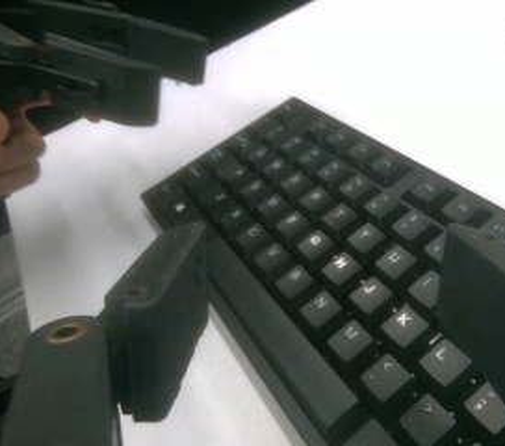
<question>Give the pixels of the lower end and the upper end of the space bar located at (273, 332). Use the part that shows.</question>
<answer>(347, 428) and (206, 245)</answer>
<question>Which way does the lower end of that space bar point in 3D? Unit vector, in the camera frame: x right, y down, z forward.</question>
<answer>x=0.49, y=0.50, z=-0.71</answer>
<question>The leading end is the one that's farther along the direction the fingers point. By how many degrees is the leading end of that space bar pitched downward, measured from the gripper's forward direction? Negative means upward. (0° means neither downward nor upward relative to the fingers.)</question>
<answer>-19</answer>
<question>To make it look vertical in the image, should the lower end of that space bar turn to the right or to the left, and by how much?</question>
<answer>turn it 38° to the left</answer>
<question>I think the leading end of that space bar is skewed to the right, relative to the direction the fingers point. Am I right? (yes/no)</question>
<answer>no</answer>
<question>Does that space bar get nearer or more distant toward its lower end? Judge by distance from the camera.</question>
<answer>nearer</answer>
